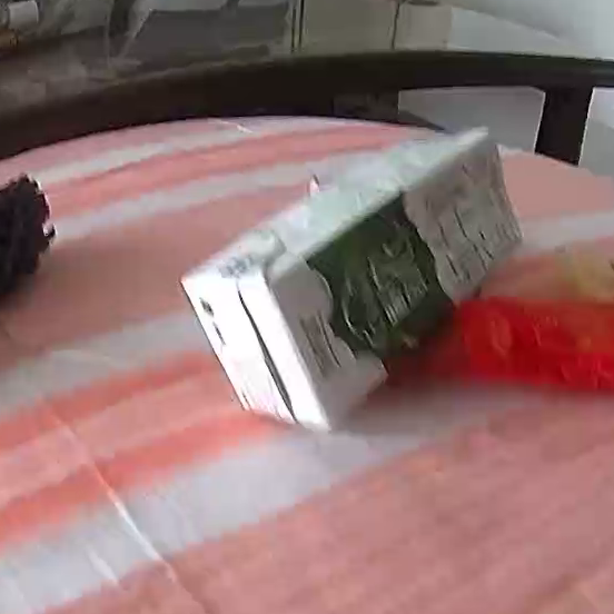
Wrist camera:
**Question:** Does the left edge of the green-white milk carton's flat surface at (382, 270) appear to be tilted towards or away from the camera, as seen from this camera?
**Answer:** Towards the camera.

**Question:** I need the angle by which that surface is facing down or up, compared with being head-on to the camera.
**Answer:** Down by 3 degrees.

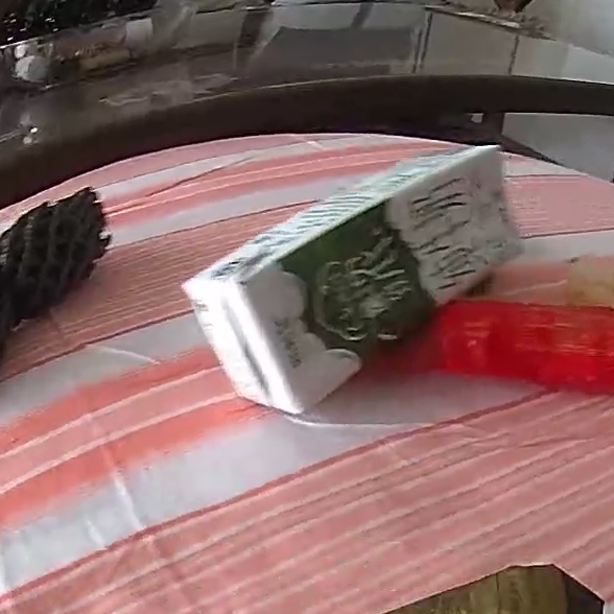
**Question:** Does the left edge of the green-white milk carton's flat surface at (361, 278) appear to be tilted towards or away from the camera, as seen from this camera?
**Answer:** Towards the camera.

